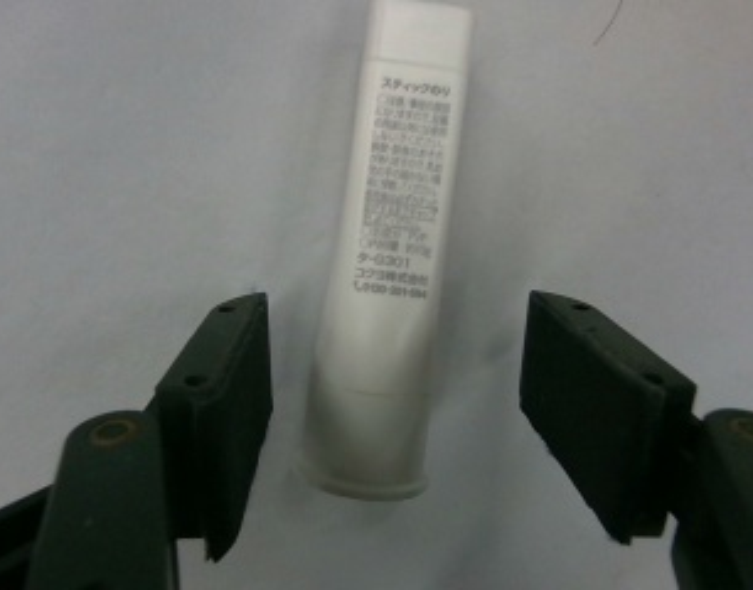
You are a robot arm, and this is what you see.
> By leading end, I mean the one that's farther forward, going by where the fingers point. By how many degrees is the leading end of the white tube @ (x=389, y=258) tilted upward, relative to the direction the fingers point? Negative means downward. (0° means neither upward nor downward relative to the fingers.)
74
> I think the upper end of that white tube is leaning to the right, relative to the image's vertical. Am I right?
Yes.
